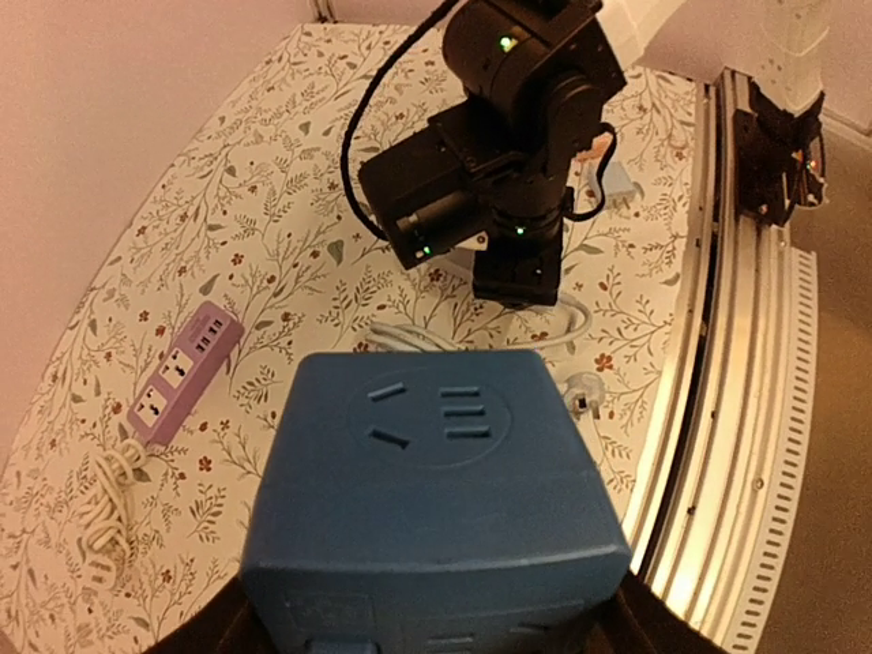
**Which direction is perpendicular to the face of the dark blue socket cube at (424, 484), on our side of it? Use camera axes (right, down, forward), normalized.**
(0.02, -0.88, -0.48)

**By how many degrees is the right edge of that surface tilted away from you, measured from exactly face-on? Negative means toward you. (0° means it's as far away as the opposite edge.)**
0

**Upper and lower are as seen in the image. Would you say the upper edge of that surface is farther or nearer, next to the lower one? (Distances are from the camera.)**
farther

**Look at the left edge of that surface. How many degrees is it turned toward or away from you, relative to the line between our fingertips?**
1 degree toward me

